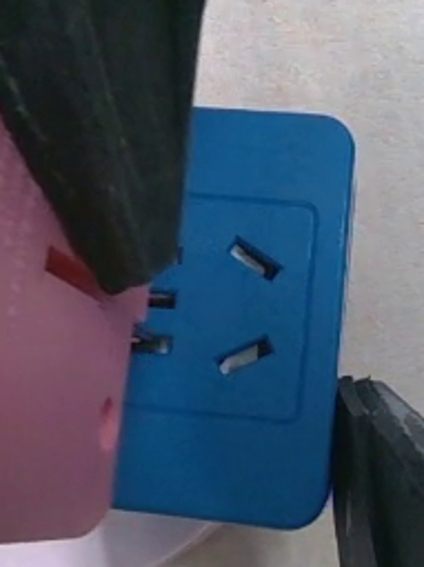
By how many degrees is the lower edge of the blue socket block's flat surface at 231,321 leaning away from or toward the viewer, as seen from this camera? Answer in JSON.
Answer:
{"direction": "toward", "degrees": 5}
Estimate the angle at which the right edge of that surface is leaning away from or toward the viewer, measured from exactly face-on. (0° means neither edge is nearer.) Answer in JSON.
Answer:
{"direction": "toward", "degrees": 3}
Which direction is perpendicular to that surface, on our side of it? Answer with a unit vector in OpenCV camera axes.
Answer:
[-0.07, -0.13, -0.99]
